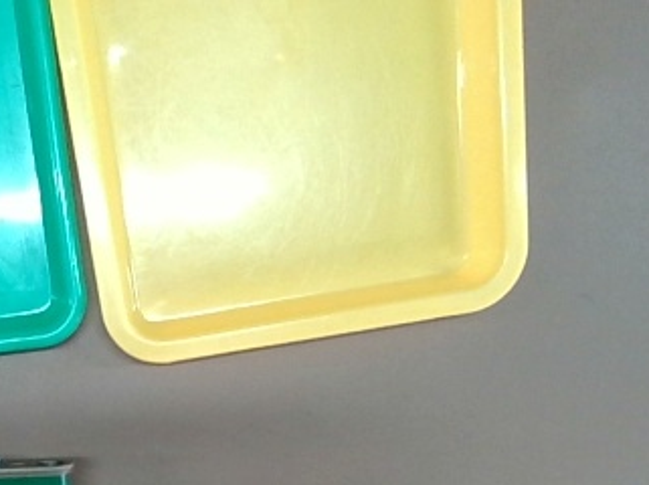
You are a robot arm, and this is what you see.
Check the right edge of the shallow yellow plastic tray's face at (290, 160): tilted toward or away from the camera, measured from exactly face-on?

Away.

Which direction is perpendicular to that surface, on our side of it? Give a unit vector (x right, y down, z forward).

(0.27, -0.04, -0.96)

